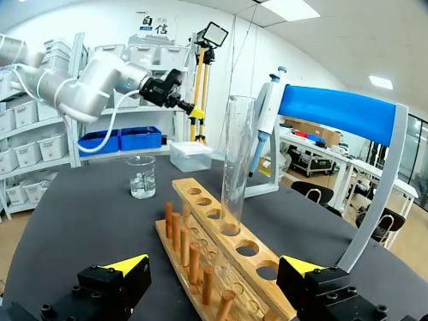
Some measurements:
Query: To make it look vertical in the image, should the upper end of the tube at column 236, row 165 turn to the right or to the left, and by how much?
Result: Turn it left by 6°.
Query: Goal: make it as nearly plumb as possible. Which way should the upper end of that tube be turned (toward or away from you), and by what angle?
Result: Turn it away from me by 1°.
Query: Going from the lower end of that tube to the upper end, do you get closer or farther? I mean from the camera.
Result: Closer.
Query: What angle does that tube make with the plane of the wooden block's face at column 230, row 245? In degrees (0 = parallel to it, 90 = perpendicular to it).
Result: 90°.
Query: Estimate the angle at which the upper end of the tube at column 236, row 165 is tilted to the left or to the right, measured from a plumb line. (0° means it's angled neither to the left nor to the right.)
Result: Left by 1°.
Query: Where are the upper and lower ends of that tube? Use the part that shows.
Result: column 243, row 96 and column 227, row 235
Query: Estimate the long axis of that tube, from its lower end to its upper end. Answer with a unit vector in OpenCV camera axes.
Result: [0.06, -0.95, -0.30]
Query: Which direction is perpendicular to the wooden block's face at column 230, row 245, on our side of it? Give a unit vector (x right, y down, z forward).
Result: [0.06, -0.95, -0.30]
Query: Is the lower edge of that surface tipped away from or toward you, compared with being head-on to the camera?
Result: Toward.
